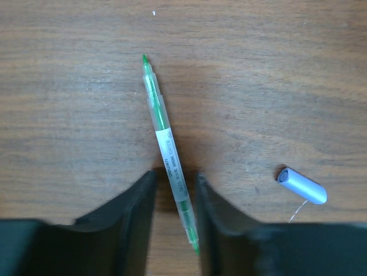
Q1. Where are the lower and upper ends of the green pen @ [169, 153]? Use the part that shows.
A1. [197, 254] and [142, 55]

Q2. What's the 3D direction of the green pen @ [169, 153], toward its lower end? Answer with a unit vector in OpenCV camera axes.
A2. x=0.25, y=0.96, z=0.16

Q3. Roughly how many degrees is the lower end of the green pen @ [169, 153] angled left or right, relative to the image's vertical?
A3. 15 deg right

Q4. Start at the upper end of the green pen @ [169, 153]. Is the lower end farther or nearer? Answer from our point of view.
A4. farther

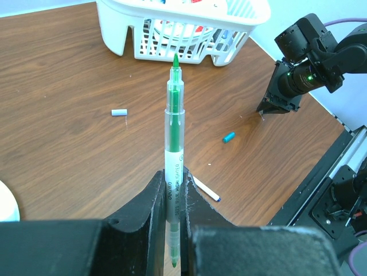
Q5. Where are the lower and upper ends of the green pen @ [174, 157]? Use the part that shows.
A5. [173, 267] and [176, 54]

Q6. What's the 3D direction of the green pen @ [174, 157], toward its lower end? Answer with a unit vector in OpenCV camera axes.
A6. x=-0.03, y=0.93, z=0.36

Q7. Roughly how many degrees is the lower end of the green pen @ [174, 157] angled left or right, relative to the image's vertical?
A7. 1 deg left

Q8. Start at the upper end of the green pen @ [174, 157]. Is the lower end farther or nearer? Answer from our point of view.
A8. farther

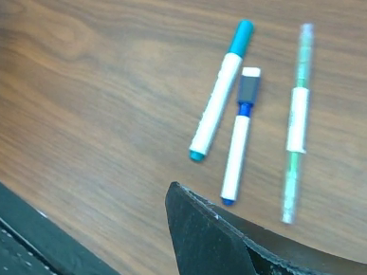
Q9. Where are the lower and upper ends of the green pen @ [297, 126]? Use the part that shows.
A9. [286, 223] and [308, 23]

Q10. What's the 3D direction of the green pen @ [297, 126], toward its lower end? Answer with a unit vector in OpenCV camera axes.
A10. x=-0.14, y=0.97, z=-0.21

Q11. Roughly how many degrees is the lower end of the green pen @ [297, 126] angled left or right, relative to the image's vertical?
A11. 6 deg left

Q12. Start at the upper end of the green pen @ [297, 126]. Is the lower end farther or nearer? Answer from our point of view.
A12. nearer

